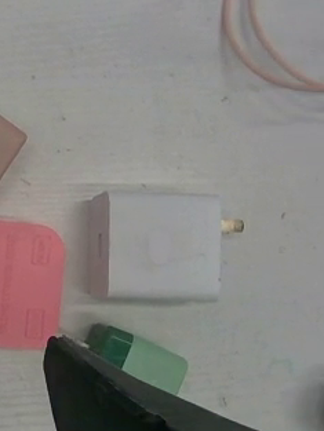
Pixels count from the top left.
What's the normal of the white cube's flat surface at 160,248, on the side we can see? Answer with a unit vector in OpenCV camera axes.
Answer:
[0.40, -0.11, -0.91]
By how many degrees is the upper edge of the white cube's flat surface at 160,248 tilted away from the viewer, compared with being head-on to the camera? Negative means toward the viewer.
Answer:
4
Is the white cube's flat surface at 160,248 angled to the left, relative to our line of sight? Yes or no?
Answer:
No
